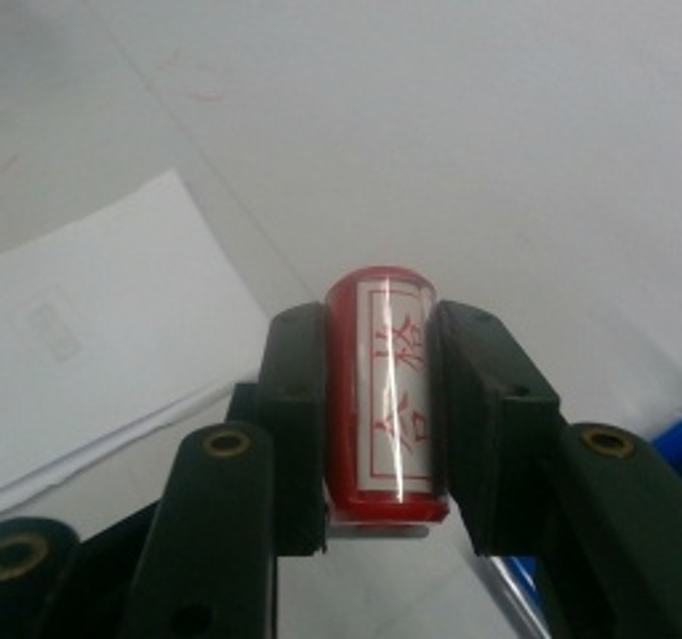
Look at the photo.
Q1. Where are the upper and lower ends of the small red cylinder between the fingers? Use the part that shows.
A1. <377, 267> and <378, 526>

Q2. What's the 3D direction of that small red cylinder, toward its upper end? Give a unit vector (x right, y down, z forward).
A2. (0.02, -0.92, 0.40)

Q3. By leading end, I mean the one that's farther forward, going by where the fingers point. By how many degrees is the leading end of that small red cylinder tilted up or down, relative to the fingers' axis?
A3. Up by 49 deg

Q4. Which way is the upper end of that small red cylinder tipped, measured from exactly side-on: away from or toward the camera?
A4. Away

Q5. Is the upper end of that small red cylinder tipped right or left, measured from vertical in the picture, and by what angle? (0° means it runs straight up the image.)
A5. 0 deg

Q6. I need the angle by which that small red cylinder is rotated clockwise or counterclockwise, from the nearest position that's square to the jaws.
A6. Clockwise by 2 deg

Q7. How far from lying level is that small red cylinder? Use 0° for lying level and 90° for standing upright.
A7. 6 deg

